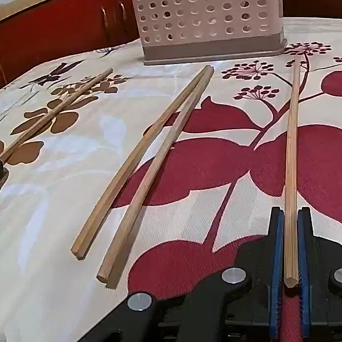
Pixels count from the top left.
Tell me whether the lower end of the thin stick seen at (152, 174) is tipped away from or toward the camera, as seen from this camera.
toward
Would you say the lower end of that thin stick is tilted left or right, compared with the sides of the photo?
left
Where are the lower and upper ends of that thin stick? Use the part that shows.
(102, 284) and (213, 68)
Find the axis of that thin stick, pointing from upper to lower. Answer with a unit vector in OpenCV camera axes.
x=-0.31, y=0.65, z=-0.69
